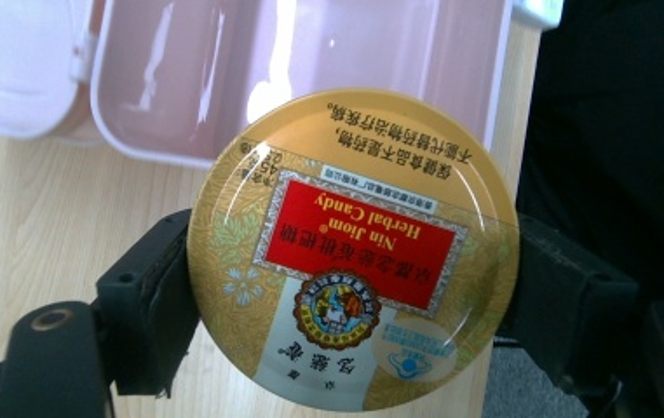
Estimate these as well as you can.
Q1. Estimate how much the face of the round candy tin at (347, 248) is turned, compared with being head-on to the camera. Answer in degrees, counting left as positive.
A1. -5

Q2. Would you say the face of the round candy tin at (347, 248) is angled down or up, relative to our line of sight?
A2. down

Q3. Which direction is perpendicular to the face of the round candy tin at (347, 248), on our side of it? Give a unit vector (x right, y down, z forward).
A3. (0.05, 0.14, -0.99)

